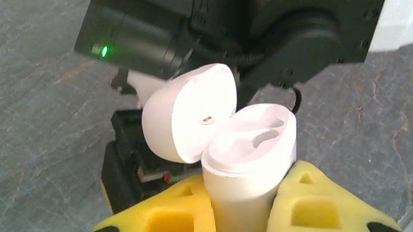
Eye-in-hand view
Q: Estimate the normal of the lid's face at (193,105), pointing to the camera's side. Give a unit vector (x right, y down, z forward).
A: (0.89, -0.04, -0.46)
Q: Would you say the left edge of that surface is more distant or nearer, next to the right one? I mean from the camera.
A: Nearer.
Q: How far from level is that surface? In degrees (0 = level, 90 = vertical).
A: 56 deg.
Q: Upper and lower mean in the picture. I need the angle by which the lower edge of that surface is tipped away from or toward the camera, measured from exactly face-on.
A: Toward by 6 deg.
